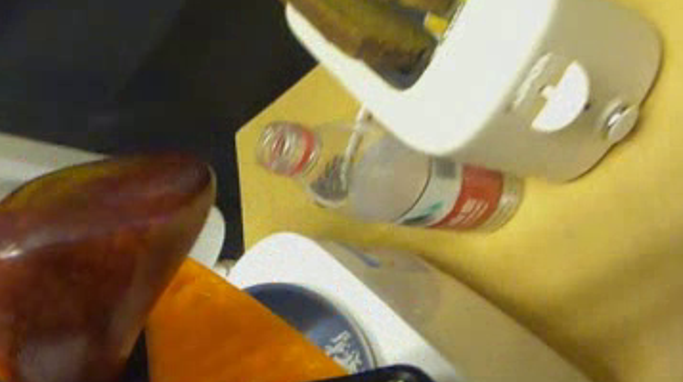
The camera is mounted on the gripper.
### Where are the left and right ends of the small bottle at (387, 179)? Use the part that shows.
(257, 141) and (515, 213)

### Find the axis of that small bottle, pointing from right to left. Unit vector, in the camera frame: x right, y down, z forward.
[-0.77, -0.26, -0.58]

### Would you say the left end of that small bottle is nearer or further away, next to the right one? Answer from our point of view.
nearer

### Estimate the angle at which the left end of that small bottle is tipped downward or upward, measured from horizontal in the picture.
up by 16 degrees

